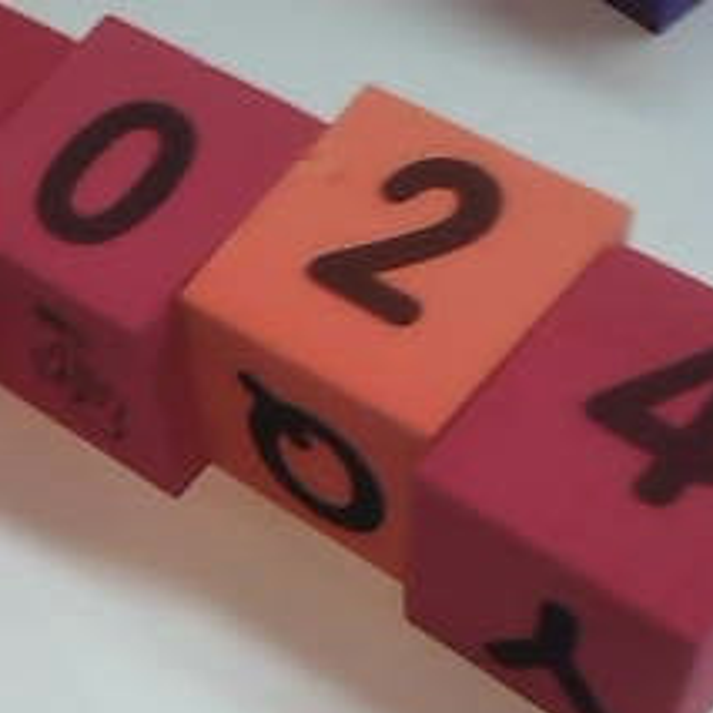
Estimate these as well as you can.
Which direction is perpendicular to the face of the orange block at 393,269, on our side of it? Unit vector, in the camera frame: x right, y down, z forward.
[-0.04, -0.59, -0.81]
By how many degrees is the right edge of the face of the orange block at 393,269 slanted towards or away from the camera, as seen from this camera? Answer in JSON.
{"direction": "towards", "degrees": 2}
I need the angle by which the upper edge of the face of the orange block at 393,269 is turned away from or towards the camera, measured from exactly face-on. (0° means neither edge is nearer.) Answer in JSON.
{"direction": "away", "degrees": 39}
